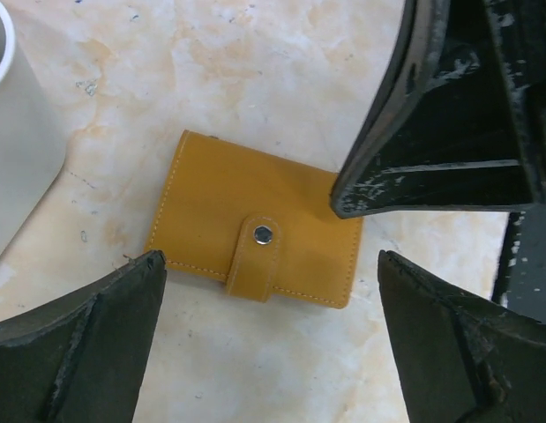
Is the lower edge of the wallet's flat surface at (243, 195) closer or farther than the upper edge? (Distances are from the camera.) Closer
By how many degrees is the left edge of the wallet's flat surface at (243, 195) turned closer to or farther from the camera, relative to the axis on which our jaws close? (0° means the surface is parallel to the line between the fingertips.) Closer to the camera by 9 degrees
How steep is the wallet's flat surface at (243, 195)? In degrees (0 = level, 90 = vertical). 6 degrees
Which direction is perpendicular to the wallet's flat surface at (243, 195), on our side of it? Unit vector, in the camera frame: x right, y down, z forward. x=0.17, y=-0.22, z=-0.96
